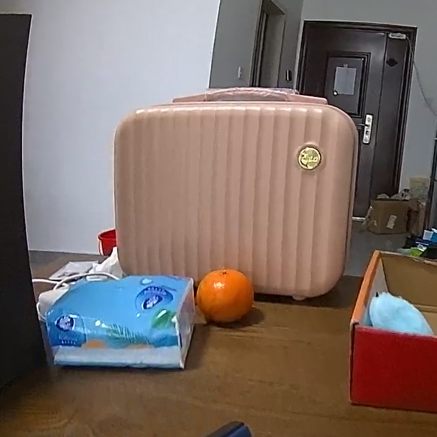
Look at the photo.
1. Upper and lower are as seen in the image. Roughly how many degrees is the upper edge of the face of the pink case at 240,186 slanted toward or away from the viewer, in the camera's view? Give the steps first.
Normal (right, down, forward): x=-0.32, y=0.18, z=-0.93
Result: Toward the viewer by 7 deg.
